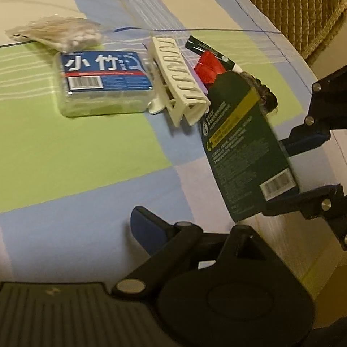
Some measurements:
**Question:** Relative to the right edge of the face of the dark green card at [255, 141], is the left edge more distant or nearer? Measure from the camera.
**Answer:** More distant

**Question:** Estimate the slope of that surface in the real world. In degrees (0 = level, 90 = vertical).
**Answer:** 81 degrees

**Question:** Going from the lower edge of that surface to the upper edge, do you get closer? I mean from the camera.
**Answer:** Yes

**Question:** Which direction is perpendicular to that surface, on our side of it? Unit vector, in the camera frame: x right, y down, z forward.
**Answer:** (-0.91, 0.15, -0.40)

